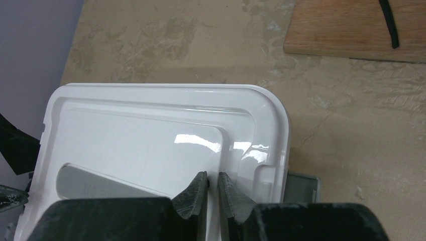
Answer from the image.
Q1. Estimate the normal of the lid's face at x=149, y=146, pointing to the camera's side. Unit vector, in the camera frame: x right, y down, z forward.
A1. [-0.45, -0.18, -0.87]

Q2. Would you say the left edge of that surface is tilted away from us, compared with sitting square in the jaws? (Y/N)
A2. Y

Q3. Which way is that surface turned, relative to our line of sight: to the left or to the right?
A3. to the left

